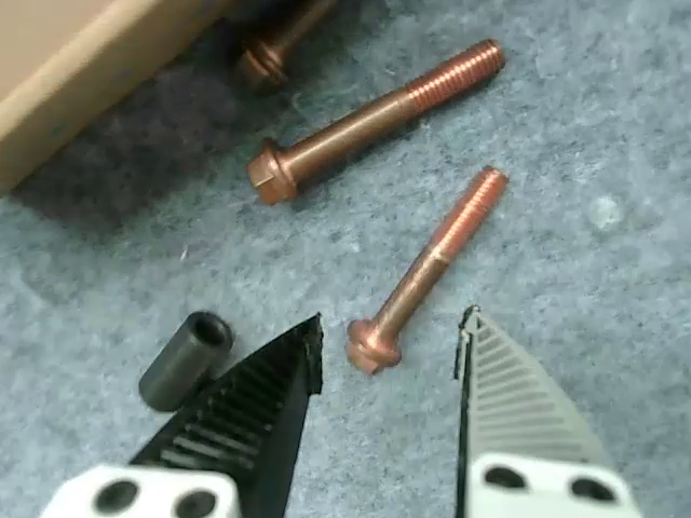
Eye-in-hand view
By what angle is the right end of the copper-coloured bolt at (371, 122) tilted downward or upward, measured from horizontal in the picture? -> upward by 29°
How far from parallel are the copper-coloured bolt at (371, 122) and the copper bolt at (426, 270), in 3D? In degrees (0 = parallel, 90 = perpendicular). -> 32°
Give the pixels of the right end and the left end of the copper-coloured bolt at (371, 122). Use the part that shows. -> (501, 49) and (253, 187)
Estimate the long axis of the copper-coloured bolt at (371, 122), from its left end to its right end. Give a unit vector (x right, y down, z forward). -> [0.88, -0.45, -0.14]
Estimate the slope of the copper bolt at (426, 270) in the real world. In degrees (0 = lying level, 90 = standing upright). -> 2°
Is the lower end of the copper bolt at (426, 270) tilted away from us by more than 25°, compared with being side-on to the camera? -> no
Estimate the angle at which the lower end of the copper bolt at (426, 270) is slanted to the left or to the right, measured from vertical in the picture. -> to the left by 36°
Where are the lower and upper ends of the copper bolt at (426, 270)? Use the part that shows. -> (357, 367) and (498, 169)
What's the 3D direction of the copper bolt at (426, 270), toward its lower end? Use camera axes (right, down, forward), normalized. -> [-0.50, 0.79, 0.34]
